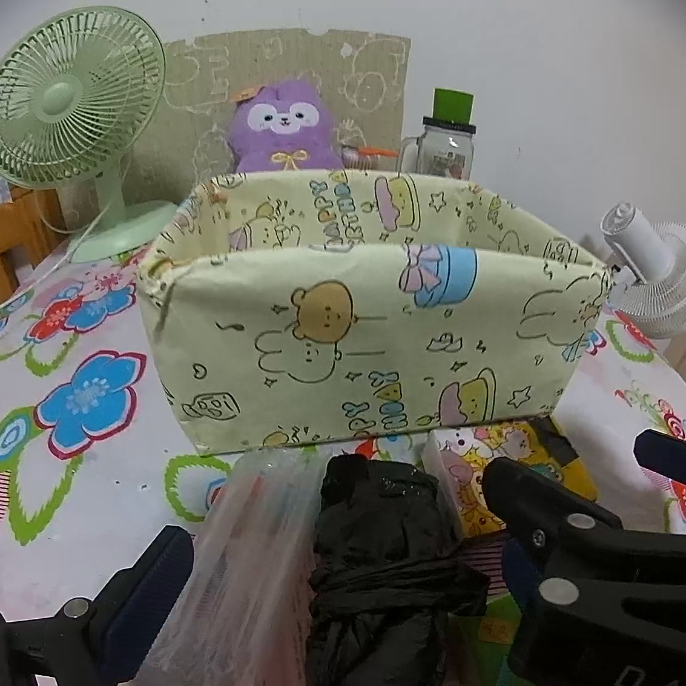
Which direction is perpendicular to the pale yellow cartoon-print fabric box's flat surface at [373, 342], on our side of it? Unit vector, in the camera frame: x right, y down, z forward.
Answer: [0.19, 0.62, -0.76]
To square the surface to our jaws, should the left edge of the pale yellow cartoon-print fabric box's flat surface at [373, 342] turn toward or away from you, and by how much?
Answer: turn it 11° away from me
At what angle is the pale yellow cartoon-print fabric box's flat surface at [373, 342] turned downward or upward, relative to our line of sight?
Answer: 40° down
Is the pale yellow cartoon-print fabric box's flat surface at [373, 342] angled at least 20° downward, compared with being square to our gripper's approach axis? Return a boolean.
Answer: true
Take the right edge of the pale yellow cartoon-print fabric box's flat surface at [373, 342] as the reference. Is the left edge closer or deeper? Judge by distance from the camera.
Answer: closer
